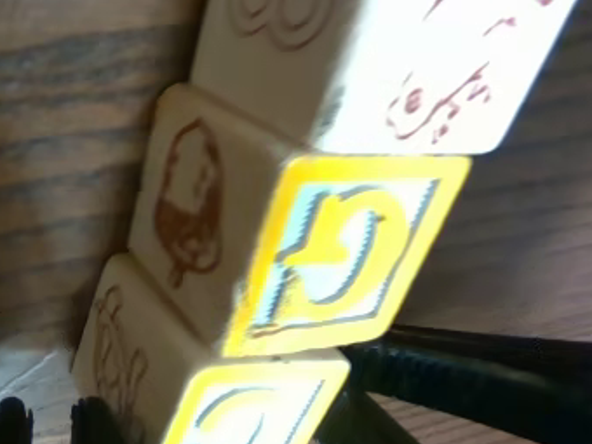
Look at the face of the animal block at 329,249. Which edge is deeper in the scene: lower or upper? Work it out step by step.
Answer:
Normal (right, down, forward): (0.59, 0.46, -0.67)
Result: Lower.
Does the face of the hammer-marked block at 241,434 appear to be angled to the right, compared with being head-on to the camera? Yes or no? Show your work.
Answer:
Normal (right, down, forward): (0.58, 0.47, -0.67)
Result: Yes.
